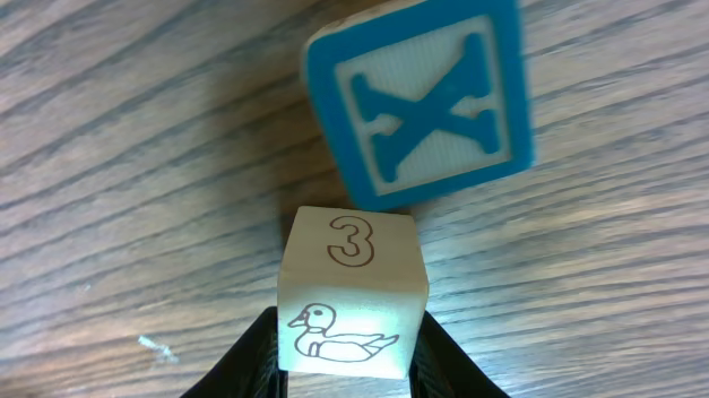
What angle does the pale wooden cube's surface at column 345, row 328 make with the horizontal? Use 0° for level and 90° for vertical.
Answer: 4°
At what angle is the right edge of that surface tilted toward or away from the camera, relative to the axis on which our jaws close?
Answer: 0°
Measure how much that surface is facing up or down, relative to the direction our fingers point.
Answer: down by 1°
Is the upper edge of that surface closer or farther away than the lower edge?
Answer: closer
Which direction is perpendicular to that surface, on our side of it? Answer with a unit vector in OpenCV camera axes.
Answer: (-0.02, 0.44, -0.90)
